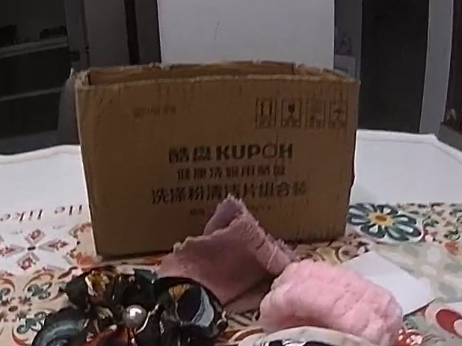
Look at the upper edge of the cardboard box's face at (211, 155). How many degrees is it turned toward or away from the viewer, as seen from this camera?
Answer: toward by 18 degrees
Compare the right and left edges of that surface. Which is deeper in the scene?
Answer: right
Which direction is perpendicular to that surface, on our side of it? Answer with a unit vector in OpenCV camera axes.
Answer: x=0.22, y=0.34, z=-0.92
